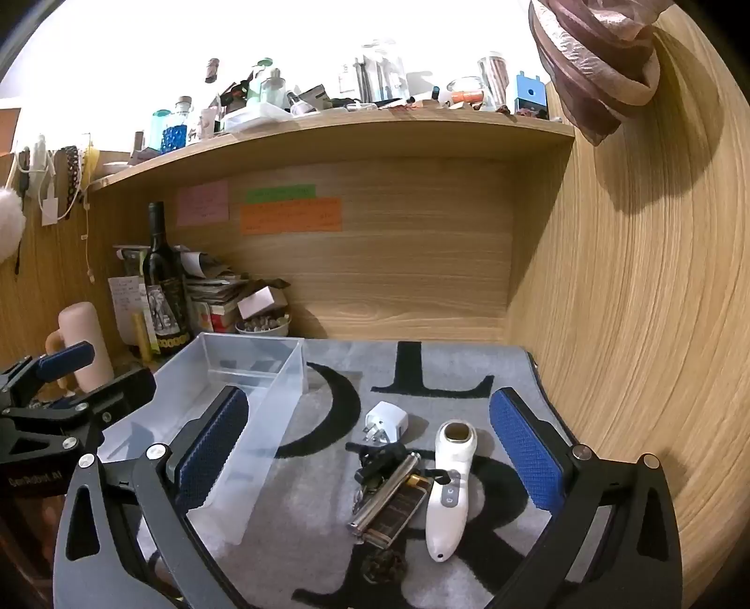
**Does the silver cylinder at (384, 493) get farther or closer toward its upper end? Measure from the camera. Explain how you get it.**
Ends: upper (417, 453); lower (350, 531)
Axis, lower to upper (right, down, forward): (0.56, -0.26, 0.79)
Result: Farther.

